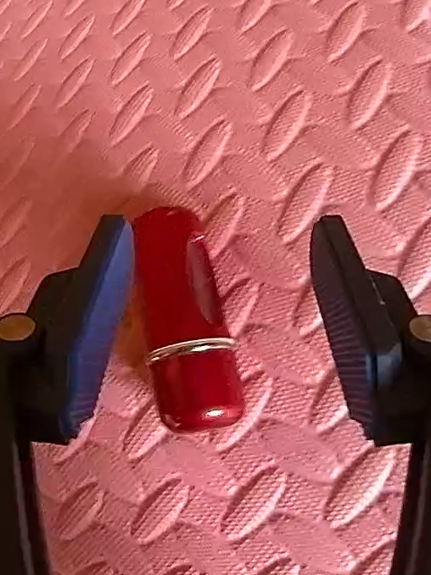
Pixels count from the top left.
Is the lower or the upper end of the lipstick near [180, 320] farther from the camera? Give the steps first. Ends: lower [205, 432]; upper [158, 206]
Axis, upper to lower (right, down, forward): [0.21, 0.92, -0.32]
Result: upper
